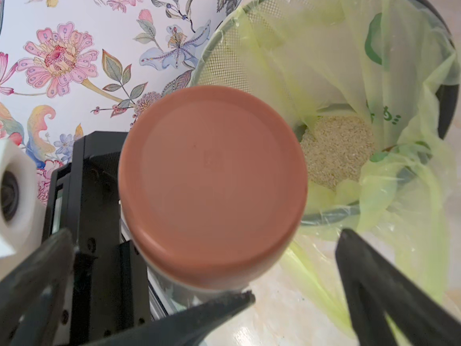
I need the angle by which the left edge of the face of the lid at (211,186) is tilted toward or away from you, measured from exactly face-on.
3° toward me

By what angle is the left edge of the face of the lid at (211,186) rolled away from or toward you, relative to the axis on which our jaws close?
2° toward me

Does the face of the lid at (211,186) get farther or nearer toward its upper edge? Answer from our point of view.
farther

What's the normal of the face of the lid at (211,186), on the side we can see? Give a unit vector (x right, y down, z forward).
[0.11, -0.45, -0.88]

